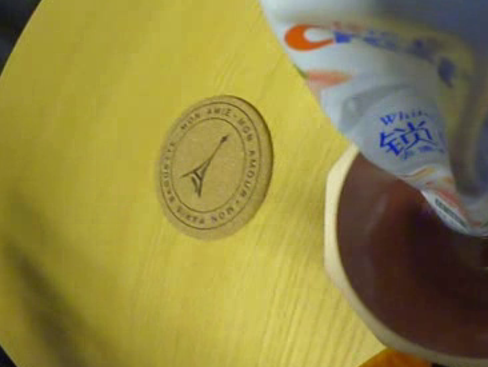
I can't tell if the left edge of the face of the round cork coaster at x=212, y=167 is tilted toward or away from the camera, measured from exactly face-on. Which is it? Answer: Away from the camera.
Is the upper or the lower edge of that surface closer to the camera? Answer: The lower edge.
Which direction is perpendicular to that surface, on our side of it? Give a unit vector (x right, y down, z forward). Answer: [-0.58, -0.14, -0.80]
